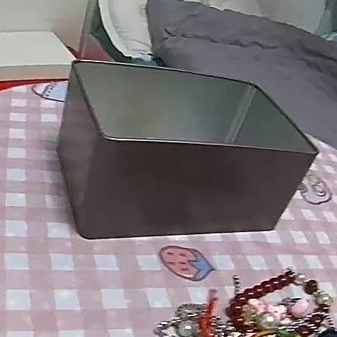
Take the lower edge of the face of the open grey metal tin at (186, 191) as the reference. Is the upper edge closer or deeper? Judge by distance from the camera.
Closer.
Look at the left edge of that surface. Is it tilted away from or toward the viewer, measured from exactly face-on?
Toward the viewer.
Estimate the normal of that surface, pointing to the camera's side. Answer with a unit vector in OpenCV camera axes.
(0.33, 0.62, -0.71)
